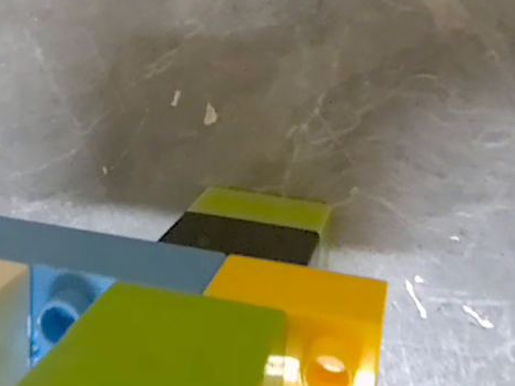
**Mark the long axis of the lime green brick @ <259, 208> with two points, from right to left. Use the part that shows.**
<329, 219> and <190, 196>

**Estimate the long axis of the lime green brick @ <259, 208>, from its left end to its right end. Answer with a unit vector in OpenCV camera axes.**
[0.97, 0.14, -0.21]

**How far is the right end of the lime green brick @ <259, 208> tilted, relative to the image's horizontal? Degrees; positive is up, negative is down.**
-9

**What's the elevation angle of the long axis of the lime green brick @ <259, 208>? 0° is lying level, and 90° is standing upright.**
2°

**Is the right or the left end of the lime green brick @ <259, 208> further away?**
left

